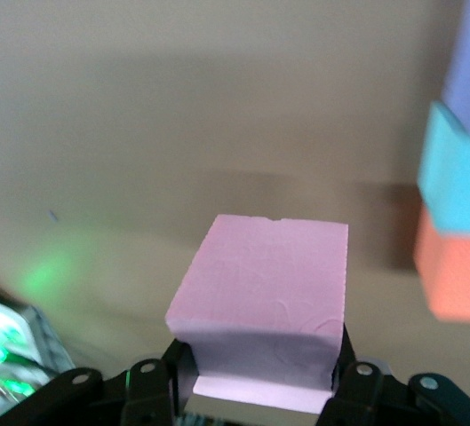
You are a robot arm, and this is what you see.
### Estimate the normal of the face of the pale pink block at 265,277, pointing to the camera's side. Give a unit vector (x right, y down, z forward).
(-0.08, -0.80, -0.60)

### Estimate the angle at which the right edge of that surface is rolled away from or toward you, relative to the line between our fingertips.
away from me by 2 deg

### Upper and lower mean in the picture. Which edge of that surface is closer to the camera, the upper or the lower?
the lower edge

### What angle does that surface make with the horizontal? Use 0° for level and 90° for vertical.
86 deg

